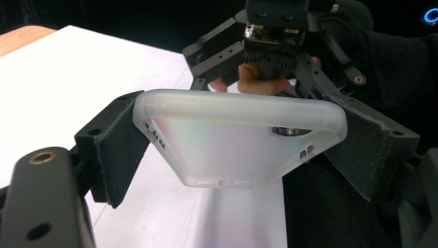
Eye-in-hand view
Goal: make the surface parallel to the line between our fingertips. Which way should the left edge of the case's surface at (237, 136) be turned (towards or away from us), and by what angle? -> Turn it towards us by 2 degrees.
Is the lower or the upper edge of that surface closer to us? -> The upper edge.
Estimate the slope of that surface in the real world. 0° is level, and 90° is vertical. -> 75 degrees.
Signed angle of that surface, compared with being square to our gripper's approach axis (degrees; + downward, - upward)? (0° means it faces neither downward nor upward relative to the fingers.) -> 39
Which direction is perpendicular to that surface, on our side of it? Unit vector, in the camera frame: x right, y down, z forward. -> [-0.03, 0.84, -0.55]
